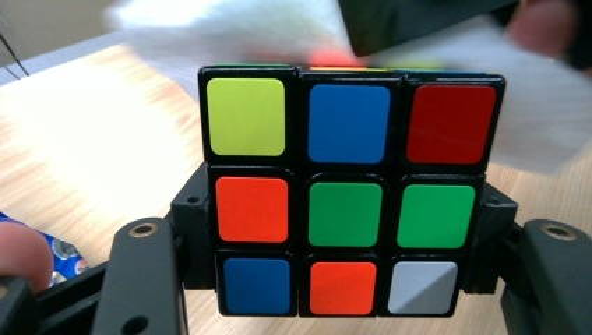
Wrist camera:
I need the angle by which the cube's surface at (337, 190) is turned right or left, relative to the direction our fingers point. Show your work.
Normal (right, down, forward): x=-0.04, y=0.27, z=-0.96
Fingers: x=0.00, y=-0.30, z=0.95
Result: 2° left.
